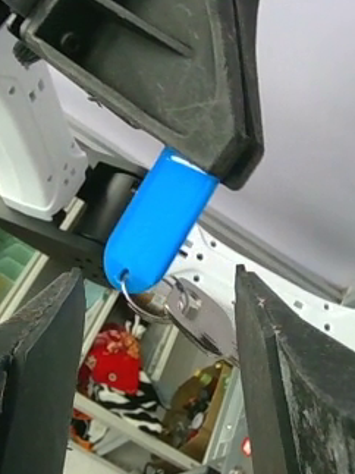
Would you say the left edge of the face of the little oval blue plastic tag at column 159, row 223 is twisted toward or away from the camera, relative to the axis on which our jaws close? away
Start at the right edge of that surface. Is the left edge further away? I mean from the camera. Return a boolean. true
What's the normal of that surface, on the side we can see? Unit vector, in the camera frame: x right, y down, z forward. [-0.46, -0.29, -0.84]
